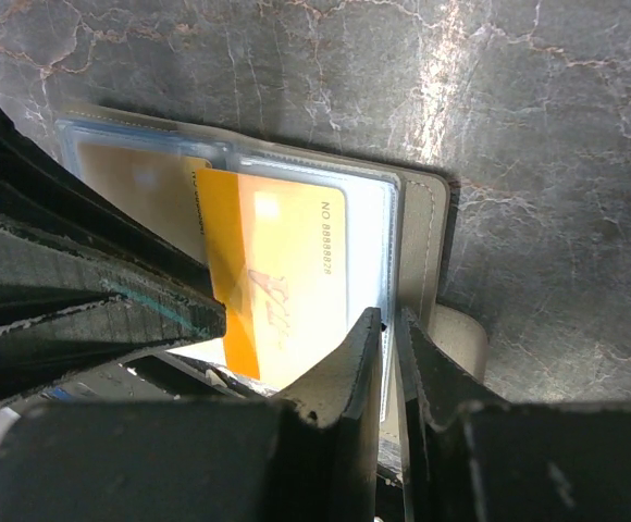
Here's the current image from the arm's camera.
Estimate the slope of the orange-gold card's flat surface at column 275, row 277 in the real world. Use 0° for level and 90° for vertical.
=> 4 degrees
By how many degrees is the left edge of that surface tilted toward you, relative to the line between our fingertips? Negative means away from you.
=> -22
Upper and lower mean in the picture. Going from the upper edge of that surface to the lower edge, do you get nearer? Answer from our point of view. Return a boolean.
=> False
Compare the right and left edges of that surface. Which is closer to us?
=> The right edge
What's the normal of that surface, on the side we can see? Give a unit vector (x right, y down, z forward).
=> [-0.51, 0.40, -0.76]
